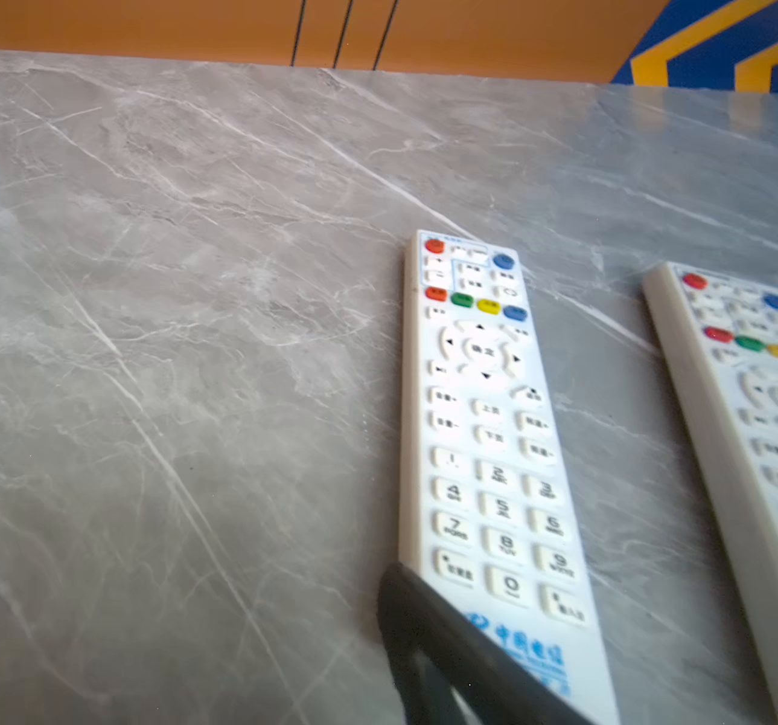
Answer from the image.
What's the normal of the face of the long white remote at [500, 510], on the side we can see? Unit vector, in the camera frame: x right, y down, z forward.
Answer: [0.32, -0.58, -0.74]
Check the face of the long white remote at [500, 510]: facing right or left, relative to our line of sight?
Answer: Right.
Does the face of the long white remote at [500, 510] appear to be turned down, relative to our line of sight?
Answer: No.
